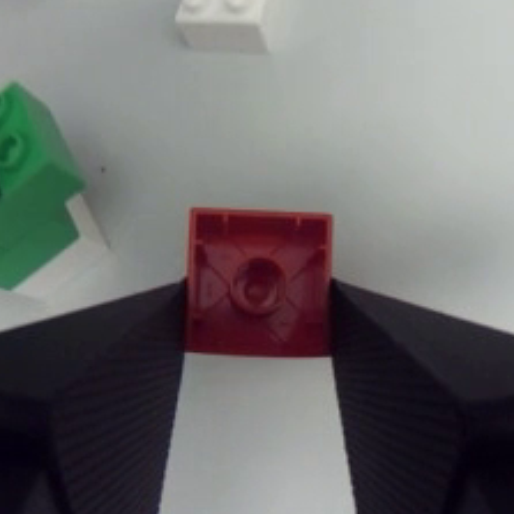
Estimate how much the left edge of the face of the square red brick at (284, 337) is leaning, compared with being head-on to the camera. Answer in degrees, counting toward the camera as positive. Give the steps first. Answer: Normal (right, down, forward): x=-0.07, y=-0.10, z=-0.99
Result: -1
